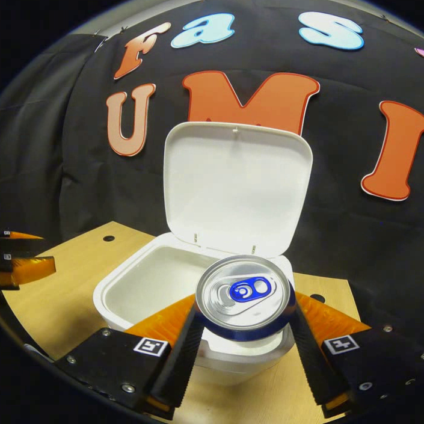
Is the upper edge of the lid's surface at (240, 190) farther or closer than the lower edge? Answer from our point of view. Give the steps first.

Normal (right, down, forward): [-0.34, 0.41, -0.85]
Result: Closer

